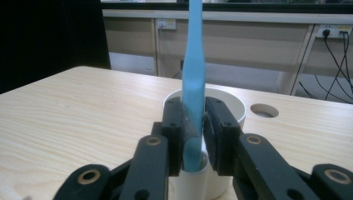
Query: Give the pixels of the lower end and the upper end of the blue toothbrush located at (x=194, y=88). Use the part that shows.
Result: (x=192, y=172) and (x=195, y=0)
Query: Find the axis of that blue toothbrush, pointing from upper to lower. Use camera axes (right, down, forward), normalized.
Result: (-0.02, 1.00, 0.02)
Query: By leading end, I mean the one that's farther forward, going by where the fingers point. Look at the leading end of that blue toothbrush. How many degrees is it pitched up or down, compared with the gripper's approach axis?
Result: 73° up
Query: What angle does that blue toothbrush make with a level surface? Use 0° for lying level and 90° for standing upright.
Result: 62°
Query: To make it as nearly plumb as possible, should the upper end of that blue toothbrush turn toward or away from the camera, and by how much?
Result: Turn it 28° toward the camera
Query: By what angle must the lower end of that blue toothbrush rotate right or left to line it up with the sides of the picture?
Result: Turn it 1° right
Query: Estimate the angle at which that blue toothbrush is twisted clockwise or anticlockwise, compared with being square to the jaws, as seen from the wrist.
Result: 1° clockwise
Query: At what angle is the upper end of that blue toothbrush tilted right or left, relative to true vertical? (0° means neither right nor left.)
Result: 2° left
